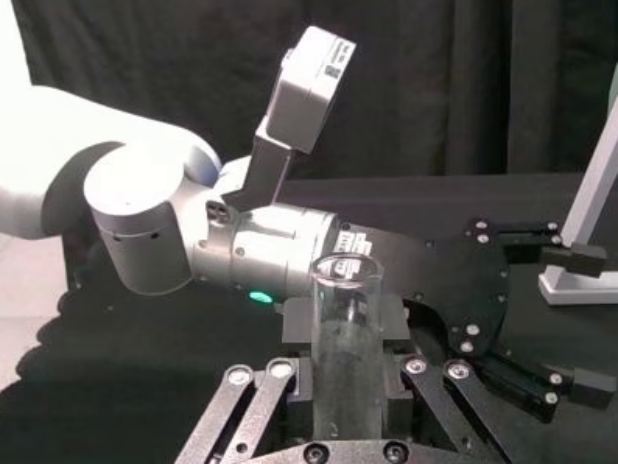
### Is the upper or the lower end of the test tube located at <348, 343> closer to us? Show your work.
Ends: upper <350, 255>; lower <346, 441>
Axis, lower to upper (right, down, forward): x=0.03, y=-0.99, z=-0.13
Result: Upper.

